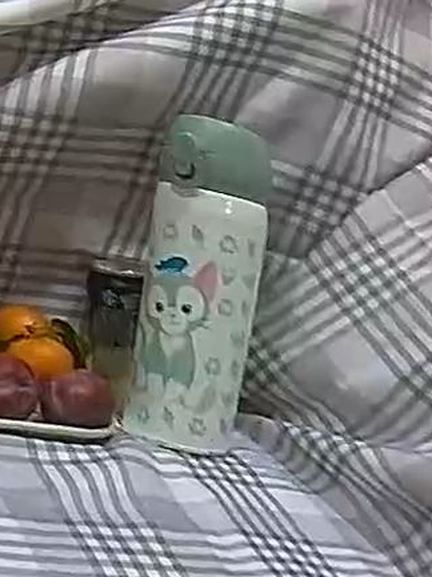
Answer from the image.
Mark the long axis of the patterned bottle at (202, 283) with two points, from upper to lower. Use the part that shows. (216, 119) and (180, 448)
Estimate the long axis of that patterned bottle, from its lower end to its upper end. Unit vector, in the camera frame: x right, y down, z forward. (0.17, -0.98, -0.05)
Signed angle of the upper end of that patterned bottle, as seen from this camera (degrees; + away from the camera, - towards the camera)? -3
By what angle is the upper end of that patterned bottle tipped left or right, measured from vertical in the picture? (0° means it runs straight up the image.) right by 6°
